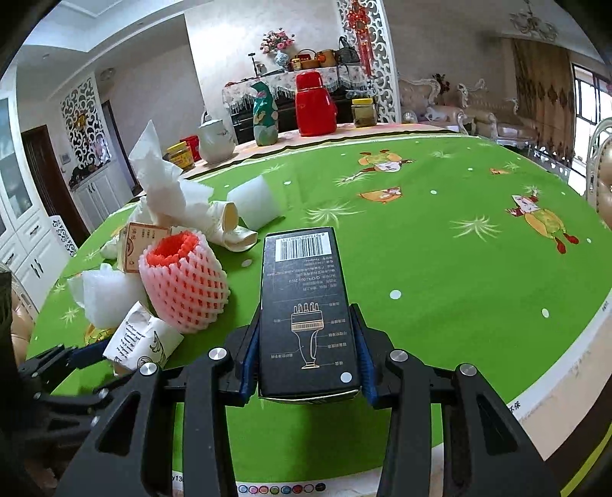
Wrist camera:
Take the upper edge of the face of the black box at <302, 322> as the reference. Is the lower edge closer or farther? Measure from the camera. Closer.
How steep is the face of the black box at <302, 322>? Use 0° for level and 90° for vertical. 13°.
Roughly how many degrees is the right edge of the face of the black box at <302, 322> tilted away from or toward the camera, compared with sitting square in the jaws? Toward by 6°.
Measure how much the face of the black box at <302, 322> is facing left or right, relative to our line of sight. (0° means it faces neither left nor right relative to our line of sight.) Left by 8°.
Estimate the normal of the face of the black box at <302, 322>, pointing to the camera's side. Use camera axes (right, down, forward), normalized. x=-0.12, y=-0.63, z=-0.77
